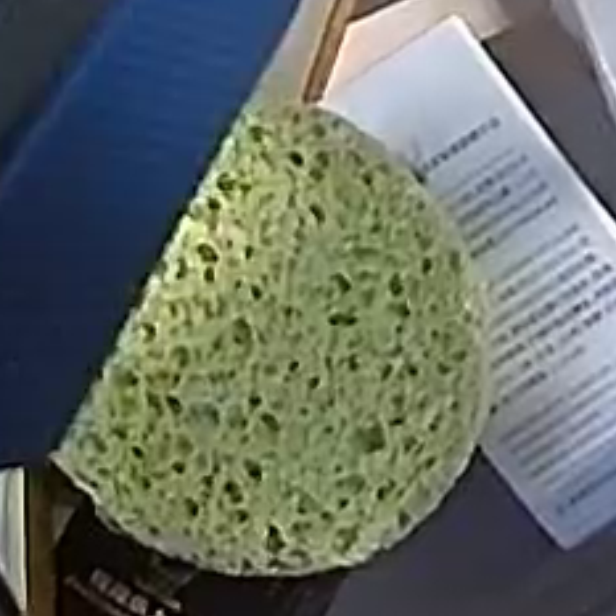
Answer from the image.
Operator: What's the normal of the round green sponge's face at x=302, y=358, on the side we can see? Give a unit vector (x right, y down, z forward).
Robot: x=-0.25, y=-0.05, z=-0.97
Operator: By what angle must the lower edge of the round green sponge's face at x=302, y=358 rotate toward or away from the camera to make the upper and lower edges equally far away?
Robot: Turn it away from the camera by 1 degree.
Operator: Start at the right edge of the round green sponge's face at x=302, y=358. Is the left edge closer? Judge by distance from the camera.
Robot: No.
